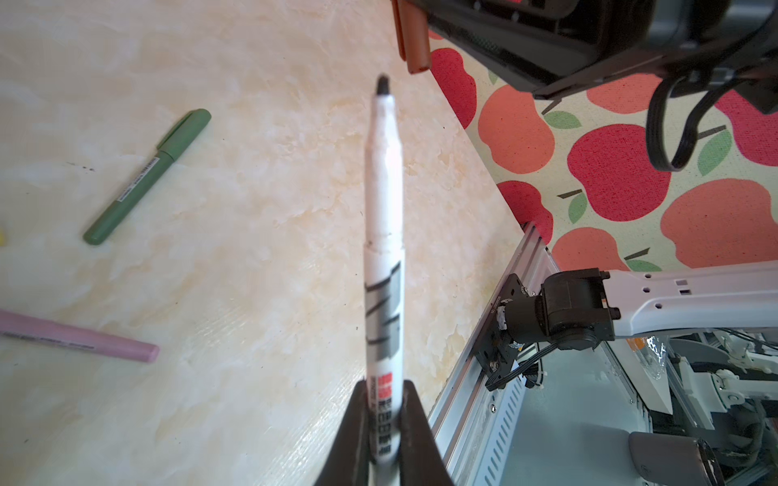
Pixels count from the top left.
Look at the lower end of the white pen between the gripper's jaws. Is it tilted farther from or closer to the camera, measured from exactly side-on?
Farther.
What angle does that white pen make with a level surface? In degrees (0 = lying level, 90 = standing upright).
32 deg.
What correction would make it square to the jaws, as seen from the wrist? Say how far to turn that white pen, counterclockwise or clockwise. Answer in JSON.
{"turn": "none", "degrees": 0}
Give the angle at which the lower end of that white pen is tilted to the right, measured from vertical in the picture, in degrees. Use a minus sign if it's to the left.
0
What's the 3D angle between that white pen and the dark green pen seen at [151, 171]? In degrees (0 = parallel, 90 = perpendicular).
50 deg.
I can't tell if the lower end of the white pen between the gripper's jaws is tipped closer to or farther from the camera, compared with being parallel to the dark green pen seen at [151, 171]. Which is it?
Farther.
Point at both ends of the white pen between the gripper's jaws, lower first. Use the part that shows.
[385, 483] and [383, 75]
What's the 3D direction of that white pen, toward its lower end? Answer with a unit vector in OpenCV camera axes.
[0.00, 0.95, 0.30]
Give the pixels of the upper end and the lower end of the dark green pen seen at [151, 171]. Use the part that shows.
[205, 108] and [90, 244]
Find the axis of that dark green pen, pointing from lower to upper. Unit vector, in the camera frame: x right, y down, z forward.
[0.18, -0.84, 0.52]
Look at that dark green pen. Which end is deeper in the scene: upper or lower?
Upper.
